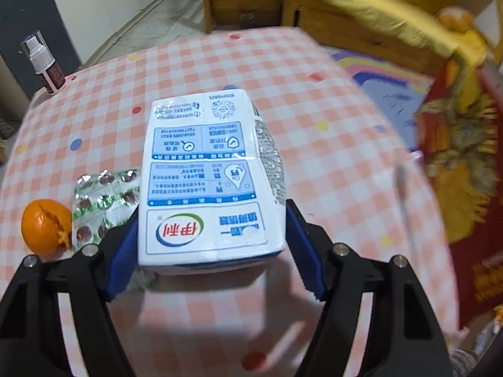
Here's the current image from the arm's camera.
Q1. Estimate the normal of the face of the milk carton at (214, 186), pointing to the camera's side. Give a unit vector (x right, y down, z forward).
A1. x=0.10, y=-0.46, z=-0.88

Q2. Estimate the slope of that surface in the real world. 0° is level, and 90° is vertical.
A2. 2°

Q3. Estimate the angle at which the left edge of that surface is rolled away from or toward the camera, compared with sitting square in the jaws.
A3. 3° away

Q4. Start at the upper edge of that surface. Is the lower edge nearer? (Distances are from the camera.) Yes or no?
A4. yes

